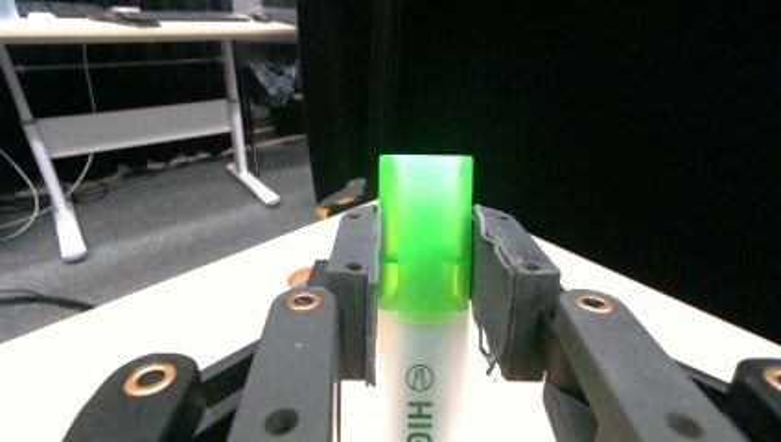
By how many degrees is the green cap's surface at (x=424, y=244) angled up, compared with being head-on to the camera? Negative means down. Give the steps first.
Normal (right, down, forward): [-0.02, 0.09, -1.00]
Result: -8
